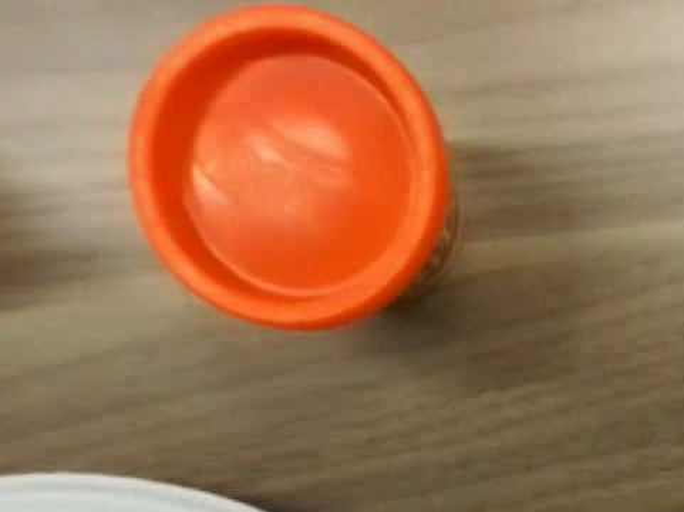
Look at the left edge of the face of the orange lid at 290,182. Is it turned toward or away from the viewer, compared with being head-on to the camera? Away.
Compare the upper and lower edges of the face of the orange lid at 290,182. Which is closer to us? Lower.
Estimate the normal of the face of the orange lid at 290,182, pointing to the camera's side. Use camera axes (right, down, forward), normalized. [-0.33, -0.12, -0.94]
